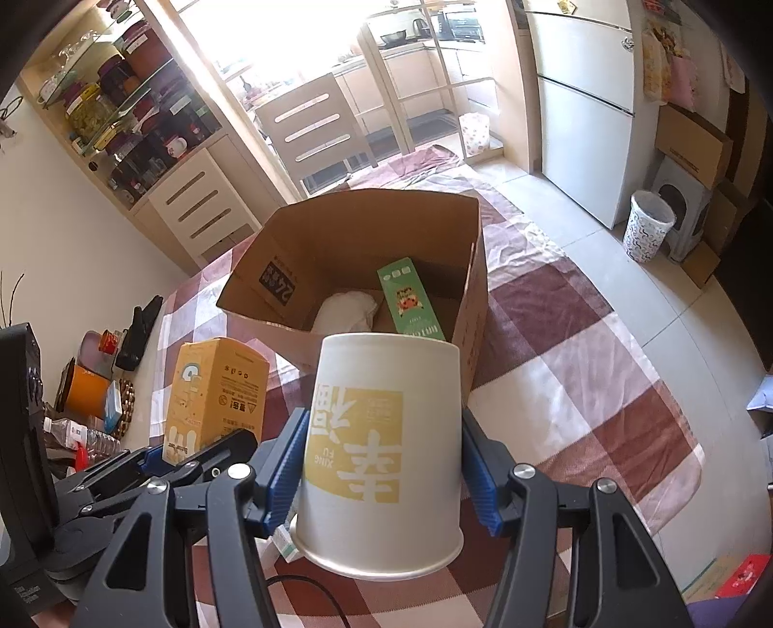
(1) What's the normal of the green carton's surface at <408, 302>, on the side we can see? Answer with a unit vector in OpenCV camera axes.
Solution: [-0.28, -0.51, -0.81]
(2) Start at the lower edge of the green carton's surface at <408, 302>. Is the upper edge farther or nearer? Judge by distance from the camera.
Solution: Farther.
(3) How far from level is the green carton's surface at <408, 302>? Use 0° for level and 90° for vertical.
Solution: 1°.
